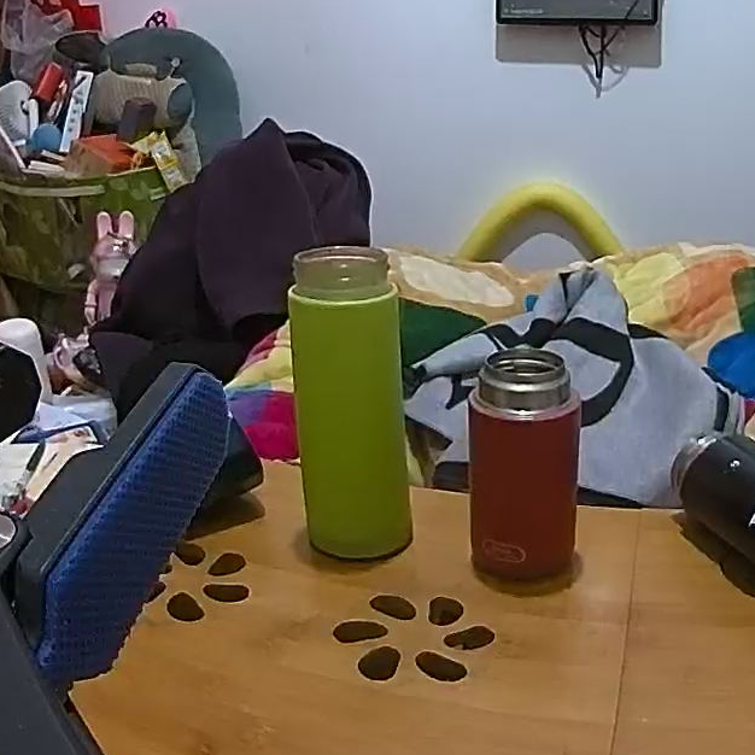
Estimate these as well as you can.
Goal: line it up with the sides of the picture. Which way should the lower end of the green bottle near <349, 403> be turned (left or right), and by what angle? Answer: turn it 5 deg left
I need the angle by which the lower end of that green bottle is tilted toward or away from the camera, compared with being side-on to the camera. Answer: 24 deg away
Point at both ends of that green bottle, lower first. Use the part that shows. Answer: <366, 558> and <339, 246>
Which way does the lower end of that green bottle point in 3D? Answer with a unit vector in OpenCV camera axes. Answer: x=0.05, y=0.93, z=0.36
